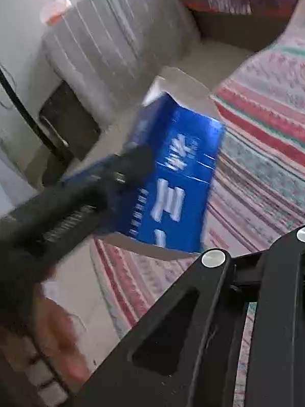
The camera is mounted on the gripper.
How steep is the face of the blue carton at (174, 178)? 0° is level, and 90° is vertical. 53 deg
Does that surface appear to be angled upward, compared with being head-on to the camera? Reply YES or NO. YES
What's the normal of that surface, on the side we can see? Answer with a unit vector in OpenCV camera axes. [0.01, -0.11, -0.99]
